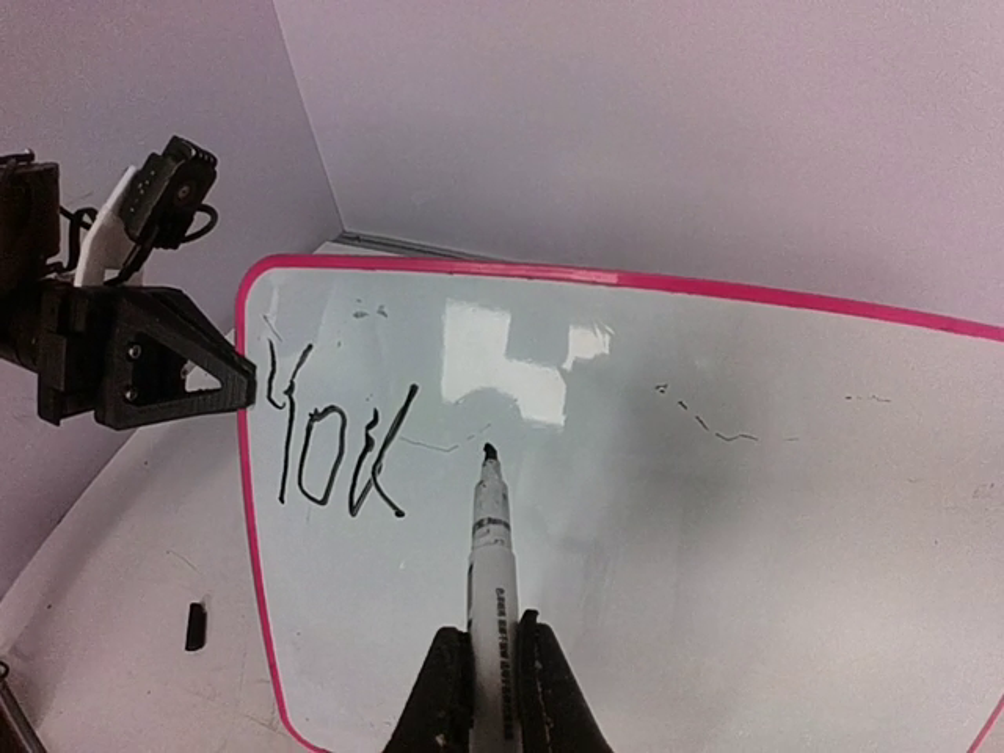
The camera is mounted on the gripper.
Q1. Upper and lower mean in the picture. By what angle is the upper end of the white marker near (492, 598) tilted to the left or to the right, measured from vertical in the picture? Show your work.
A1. Ends: upper (488, 444); lower (497, 752)
Result: 2° left.

